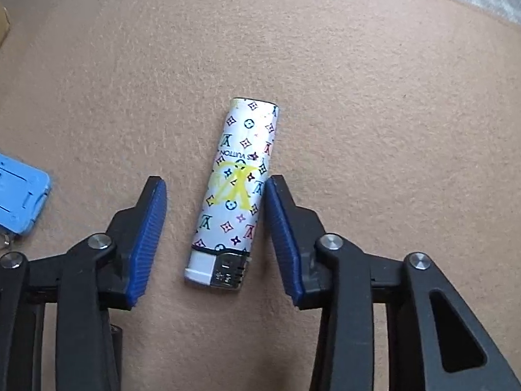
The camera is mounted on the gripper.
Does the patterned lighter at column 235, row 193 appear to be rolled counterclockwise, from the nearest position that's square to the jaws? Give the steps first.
Ends: upper column 256, row 99; lower column 211, row 286
Axis, lower to upper (right, down, forward): (0.20, -0.97, 0.16)
Fingers: (-0.14, -0.52, 0.84)
Result: No
